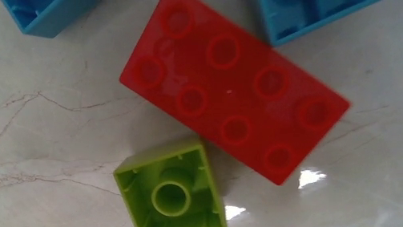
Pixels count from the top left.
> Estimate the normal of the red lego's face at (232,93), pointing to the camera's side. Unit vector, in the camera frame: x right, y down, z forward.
x=-0.05, y=0.11, z=-0.99
